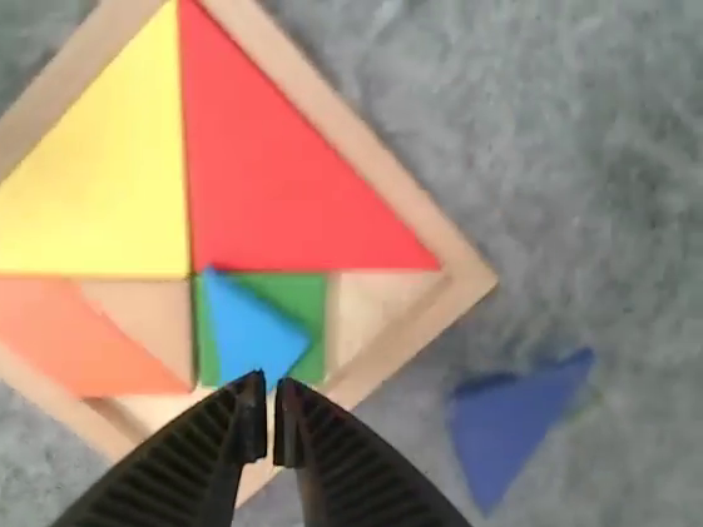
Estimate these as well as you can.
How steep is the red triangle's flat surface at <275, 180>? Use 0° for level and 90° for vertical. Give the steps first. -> Normal (right, down, forward): [0.13, 0.23, -0.96]
Up: [0.12, 0.24, -0.96]
Result: 0°
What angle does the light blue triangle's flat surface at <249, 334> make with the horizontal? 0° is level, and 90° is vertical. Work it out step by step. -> Normal (right, down, forward): [0.05, 0.28, -0.96]
Up: [0.12, 0.24, -0.96]
Result: 5°
